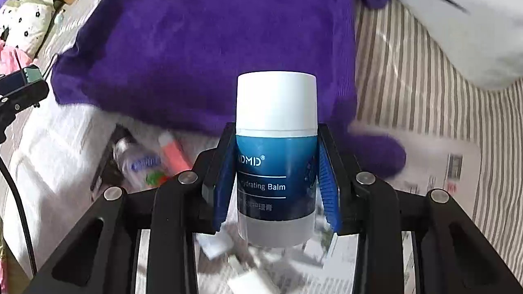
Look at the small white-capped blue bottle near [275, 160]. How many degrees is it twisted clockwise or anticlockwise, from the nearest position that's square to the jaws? 3° anticlockwise.
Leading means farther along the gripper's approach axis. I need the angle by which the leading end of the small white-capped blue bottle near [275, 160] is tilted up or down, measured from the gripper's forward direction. 57° up.
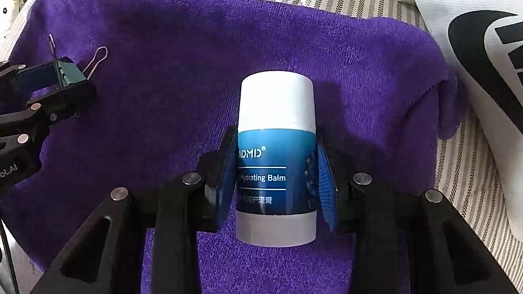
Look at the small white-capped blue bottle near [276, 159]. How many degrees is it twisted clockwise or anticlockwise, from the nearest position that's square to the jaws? 3° clockwise.
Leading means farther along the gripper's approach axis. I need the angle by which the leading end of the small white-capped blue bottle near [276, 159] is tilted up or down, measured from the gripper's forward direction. 50° up.
